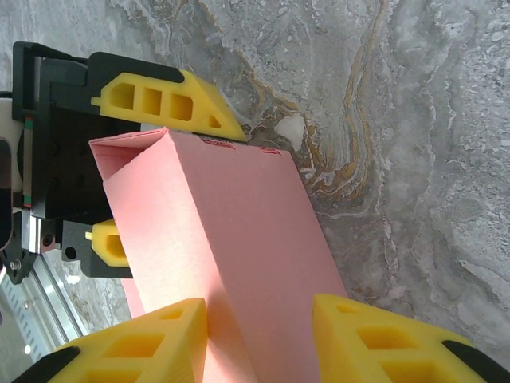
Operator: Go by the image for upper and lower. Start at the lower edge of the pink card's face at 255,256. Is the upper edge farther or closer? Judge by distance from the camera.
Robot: farther
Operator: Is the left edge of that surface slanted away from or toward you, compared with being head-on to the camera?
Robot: toward
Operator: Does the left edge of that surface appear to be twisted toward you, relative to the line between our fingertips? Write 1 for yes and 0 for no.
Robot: 1
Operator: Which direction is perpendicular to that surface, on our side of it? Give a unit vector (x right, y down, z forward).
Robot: x=0.78, y=-0.41, z=-0.47
